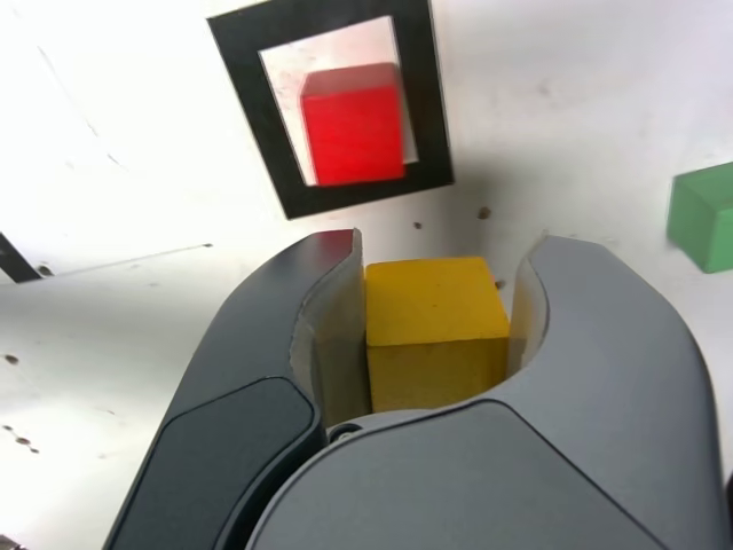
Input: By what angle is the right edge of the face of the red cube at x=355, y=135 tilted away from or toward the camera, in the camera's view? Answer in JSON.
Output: {"direction": "toward", "degrees": 2}
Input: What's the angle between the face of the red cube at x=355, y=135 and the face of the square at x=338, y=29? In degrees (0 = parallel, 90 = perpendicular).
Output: 1 deg
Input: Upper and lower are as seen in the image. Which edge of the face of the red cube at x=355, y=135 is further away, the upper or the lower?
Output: The lower edge
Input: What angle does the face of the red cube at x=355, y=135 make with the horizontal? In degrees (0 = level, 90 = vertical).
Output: 1 deg
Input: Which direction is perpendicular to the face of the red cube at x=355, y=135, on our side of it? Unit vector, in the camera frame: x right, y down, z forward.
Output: x=-0.01, y=0.60, z=-0.80
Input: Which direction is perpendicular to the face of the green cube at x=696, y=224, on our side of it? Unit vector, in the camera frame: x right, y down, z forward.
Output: x=-0.96, y=0.20, z=0.17
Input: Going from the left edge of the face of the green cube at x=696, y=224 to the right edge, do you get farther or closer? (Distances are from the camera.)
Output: Closer
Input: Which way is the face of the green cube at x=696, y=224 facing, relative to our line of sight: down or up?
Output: Down
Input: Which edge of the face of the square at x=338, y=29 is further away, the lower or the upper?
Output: The lower edge
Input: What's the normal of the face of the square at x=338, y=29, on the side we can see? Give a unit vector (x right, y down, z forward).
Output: x=0.00, y=0.61, z=-0.79
